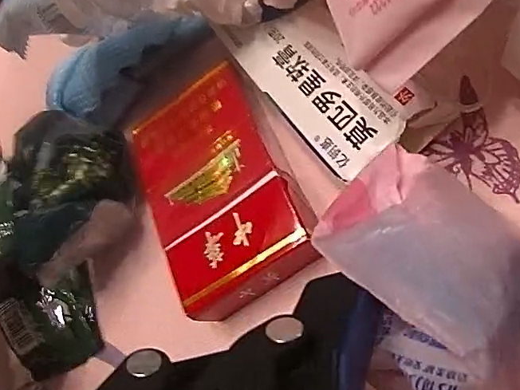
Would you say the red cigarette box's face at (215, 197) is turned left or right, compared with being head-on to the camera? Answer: left
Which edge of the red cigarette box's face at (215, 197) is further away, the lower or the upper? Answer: the upper edge
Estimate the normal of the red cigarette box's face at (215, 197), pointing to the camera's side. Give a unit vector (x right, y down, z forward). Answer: [-0.51, -0.33, -0.79]
